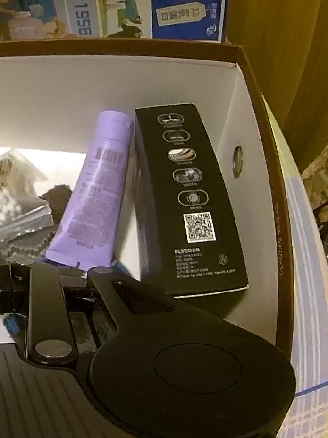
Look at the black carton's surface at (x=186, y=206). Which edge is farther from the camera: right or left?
Right.
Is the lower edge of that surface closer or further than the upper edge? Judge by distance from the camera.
Closer.
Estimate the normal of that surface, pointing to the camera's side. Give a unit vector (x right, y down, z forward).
(0.12, -0.55, -0.83)
